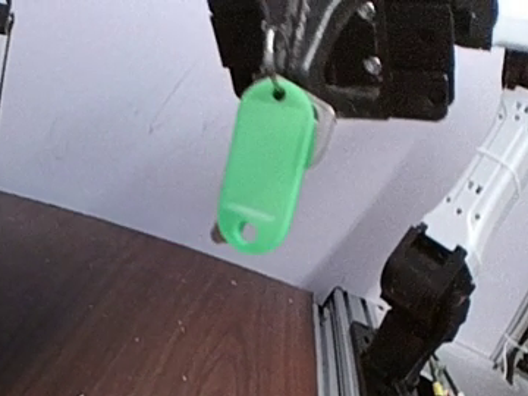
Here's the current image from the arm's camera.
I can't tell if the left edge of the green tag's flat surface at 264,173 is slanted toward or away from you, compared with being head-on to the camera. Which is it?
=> away
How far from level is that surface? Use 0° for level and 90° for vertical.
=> 83°
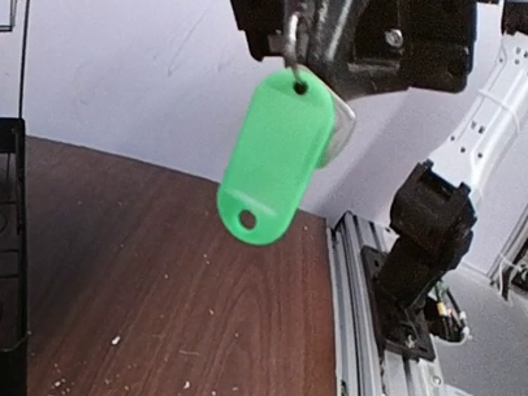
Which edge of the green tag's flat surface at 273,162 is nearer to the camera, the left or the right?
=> right
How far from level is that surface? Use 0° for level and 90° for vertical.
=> 85°
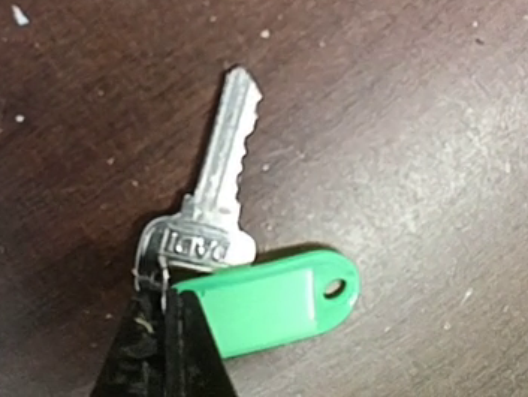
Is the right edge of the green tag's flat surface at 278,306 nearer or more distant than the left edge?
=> more distant
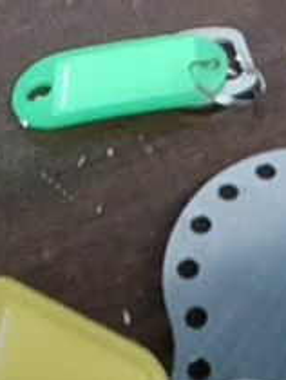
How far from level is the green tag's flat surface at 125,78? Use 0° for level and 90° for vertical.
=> 1°
